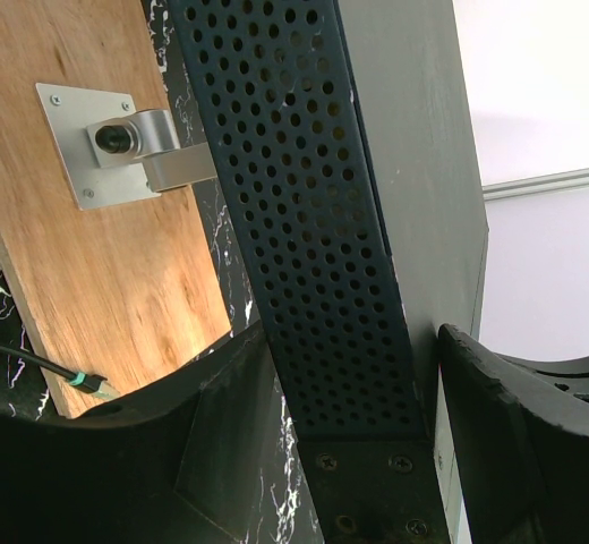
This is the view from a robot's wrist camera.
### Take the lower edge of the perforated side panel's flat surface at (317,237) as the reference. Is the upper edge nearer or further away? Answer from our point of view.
Nearer

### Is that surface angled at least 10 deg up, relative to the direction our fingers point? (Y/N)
Y

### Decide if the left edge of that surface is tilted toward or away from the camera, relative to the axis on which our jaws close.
Away

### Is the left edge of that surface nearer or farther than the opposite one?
Farther

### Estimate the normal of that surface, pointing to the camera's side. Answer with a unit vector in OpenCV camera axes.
(-0.41, 0.32, -0.85)

